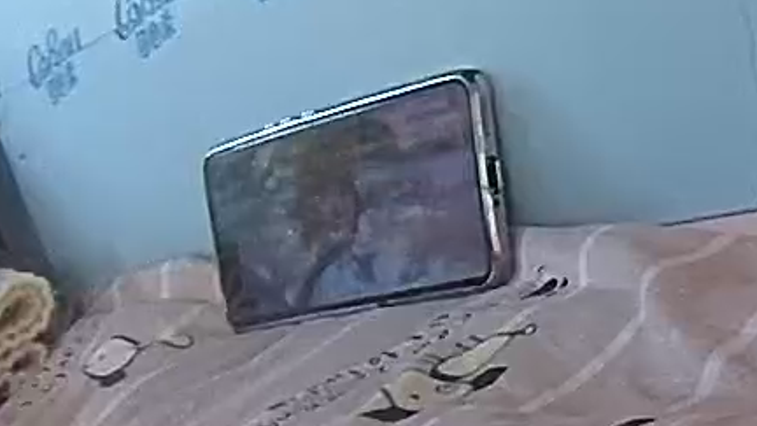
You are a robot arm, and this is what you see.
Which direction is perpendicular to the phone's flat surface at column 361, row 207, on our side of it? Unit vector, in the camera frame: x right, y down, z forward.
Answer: (-0.70, 0.10, -0.70)
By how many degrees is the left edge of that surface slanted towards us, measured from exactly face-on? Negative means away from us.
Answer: -46
